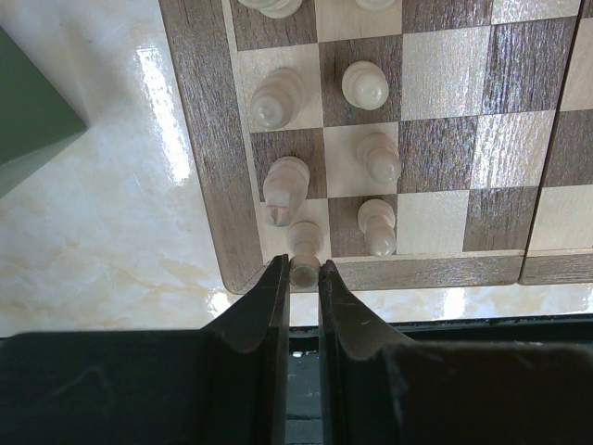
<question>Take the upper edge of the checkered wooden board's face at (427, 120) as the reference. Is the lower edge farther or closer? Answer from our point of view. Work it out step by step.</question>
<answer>Normal (right, down, forward): x=-0.08, y=0.46, z=-0.88
Result: Farther.</answer>
